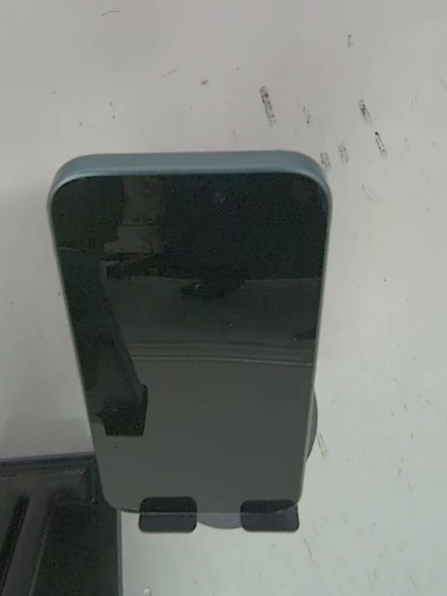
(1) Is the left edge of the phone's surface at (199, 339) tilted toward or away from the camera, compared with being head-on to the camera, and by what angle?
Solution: Toward by 2°
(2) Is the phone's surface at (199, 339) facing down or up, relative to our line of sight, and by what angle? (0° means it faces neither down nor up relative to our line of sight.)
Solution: Down by 53°
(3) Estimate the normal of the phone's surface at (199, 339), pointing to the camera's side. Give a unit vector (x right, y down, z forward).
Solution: x=0.05, y=0.76, z=-0.65
